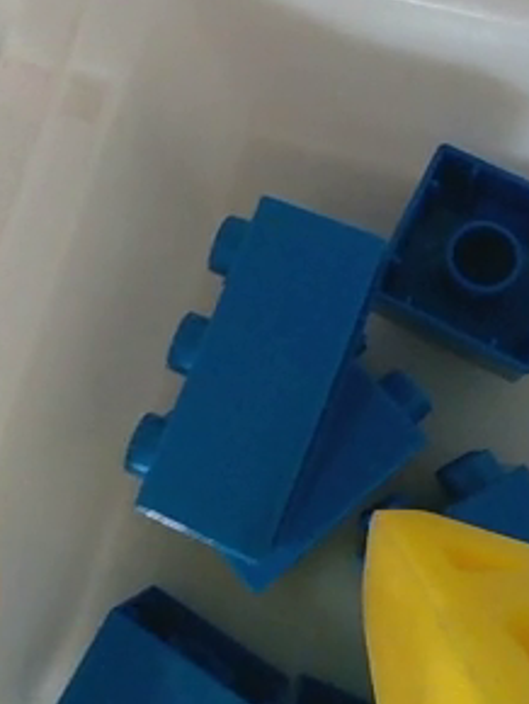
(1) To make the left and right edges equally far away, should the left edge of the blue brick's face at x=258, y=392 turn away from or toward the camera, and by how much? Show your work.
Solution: Normal (right, down, forward): (-0.10, -0.11, -0.99)
Result: Turn it toward the camera by 6°
